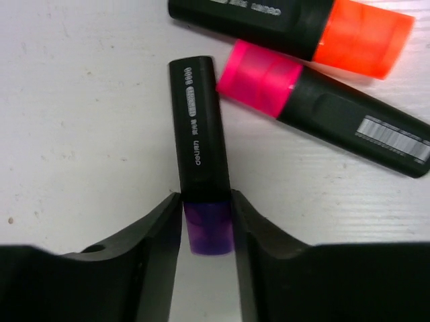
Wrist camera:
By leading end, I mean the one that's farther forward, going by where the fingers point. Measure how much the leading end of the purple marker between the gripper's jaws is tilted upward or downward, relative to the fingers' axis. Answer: 47 degrees up
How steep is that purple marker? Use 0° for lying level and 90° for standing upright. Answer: 6 degrees
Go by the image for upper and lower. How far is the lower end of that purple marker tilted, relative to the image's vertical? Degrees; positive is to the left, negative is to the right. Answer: -7
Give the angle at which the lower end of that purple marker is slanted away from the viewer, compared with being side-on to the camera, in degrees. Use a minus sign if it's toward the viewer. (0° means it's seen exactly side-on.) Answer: 6
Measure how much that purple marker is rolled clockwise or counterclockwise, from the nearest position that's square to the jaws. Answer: 8 degrees CCW
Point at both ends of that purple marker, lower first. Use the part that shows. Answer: <213, 255> and <189, 57>
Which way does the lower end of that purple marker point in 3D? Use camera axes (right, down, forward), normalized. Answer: (0.12, 0.99, 0.12)
